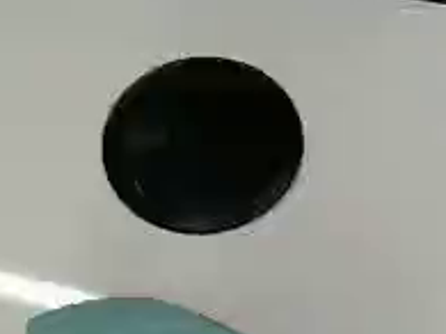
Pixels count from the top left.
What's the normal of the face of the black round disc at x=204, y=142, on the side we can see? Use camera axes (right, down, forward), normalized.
x=-0.01, y=-0.60, z=-0.80
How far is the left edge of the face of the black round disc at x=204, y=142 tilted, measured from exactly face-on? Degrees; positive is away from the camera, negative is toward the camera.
3
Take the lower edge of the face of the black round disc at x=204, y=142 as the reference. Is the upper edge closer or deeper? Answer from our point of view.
Deeper.
